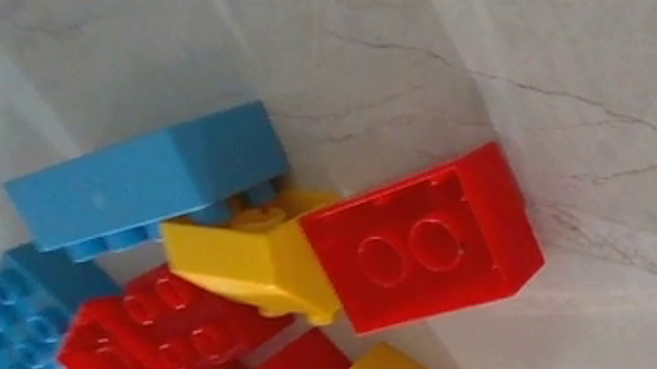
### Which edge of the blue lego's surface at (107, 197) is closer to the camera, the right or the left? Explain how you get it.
Normal (right, down, forward): x=-0.59, y=0.28, z=-0.75
Result: Right

